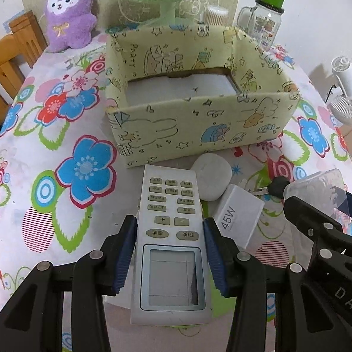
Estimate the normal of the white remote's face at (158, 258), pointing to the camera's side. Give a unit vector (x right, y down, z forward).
[0.21, -0.66, -0.72]
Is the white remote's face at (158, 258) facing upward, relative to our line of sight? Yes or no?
yes
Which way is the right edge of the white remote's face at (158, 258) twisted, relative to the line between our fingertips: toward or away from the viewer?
away
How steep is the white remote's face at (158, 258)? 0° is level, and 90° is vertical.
23 degrees
